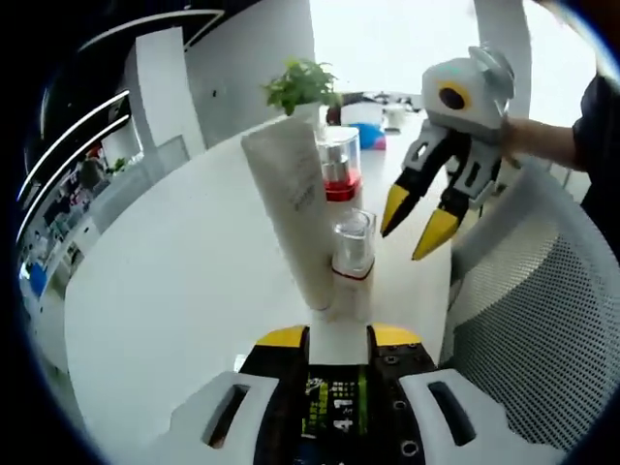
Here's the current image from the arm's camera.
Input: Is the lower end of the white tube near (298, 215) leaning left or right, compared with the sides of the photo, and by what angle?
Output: Right by 14 degrees
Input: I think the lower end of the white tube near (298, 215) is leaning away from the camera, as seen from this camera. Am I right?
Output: Yes
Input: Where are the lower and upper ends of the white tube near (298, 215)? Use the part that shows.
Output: (323, 309) and (277, 121)
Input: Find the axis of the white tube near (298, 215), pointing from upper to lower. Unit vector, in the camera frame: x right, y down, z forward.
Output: x=0.18, y=0.78, z=0.60
